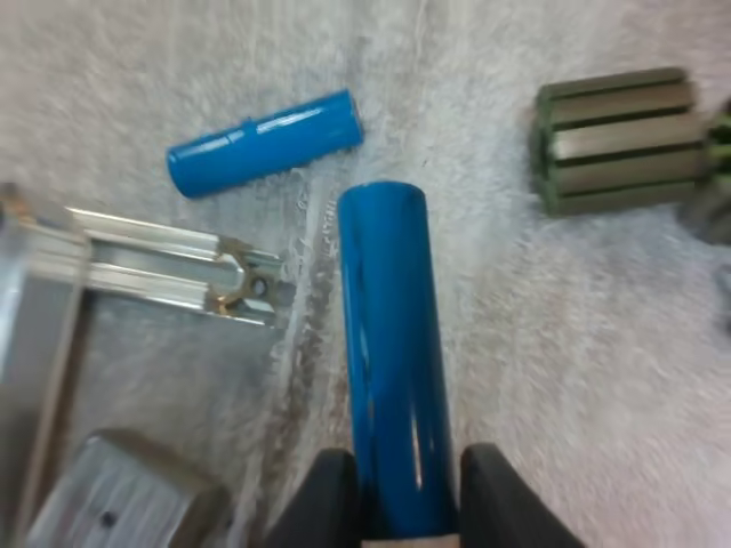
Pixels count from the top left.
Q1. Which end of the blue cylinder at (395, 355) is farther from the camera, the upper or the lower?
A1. The upper end.

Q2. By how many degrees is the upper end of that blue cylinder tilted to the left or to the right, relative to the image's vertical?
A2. 6 deg to the left.

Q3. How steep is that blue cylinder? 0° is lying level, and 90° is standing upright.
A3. 10 deg.

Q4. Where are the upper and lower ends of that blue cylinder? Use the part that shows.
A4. (376, 182) and (415, 538)

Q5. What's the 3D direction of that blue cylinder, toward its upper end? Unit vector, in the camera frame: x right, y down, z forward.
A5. (-0.09, -0.94, 0.32)

